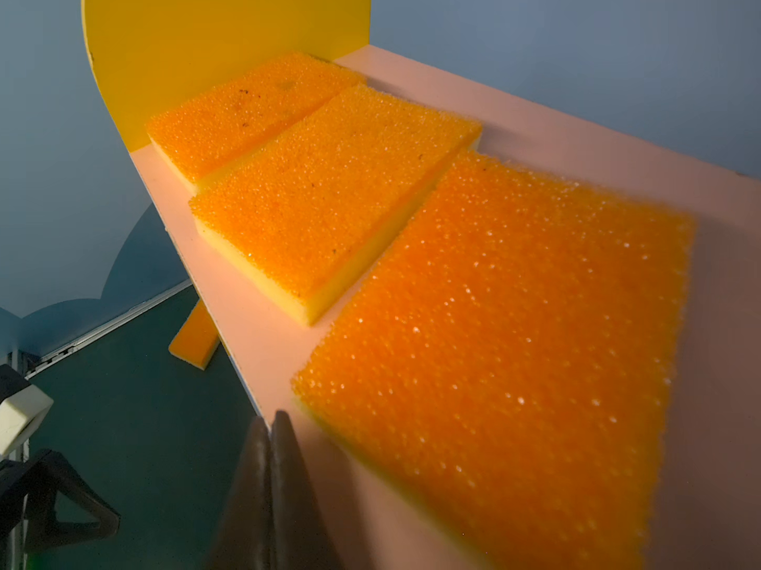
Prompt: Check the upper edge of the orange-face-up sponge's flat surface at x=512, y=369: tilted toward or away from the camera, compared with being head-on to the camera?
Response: Away

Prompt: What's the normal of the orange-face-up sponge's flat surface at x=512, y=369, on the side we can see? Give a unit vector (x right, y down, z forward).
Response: x=0.04, y=-0.54, z=-0.84

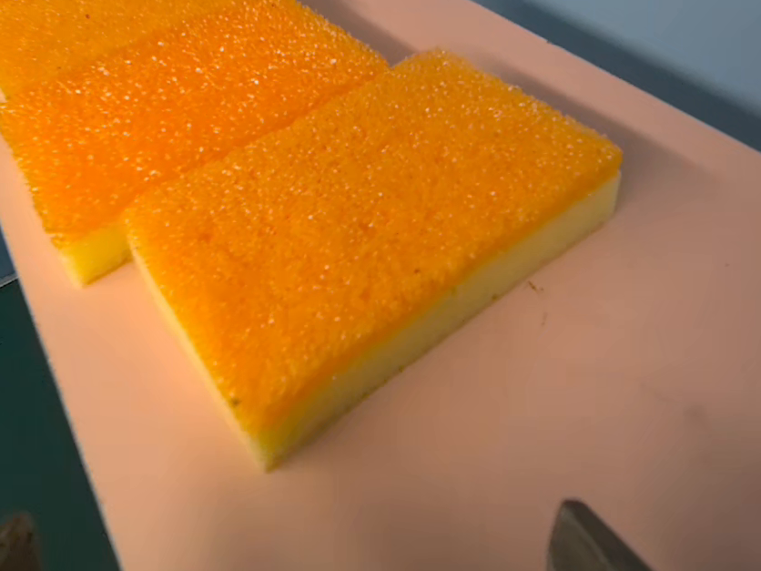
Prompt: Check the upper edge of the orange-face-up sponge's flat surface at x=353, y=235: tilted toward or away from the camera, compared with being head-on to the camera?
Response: Away

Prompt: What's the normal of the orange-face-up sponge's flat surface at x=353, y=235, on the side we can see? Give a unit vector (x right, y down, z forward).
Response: x=0.01, y=-0.62, z=-0.78

